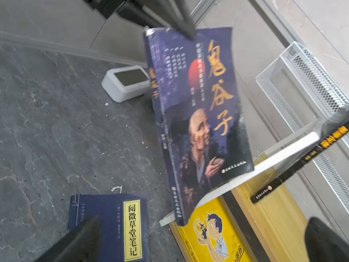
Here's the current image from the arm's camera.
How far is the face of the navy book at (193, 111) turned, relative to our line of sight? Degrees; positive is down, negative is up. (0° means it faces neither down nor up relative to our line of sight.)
6
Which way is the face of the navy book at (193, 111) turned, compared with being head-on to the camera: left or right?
right
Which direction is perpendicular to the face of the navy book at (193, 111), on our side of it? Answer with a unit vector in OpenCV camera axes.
(0.67, 0.13, -0.73)
